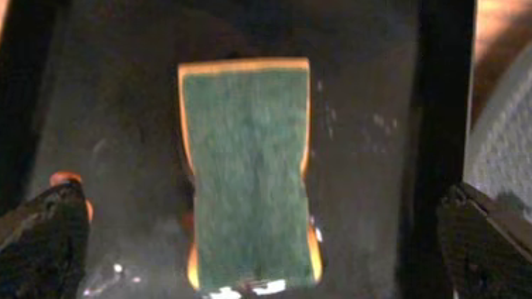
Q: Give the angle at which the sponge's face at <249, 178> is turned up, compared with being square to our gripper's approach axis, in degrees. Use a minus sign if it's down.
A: 32
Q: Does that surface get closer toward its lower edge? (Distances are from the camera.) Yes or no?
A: no
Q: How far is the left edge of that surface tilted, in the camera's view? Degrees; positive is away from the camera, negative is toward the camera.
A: -5
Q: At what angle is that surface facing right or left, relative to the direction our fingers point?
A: 8 deg right
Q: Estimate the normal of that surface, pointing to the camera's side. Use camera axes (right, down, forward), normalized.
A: x=0.12, y=0.11, z=-0.99
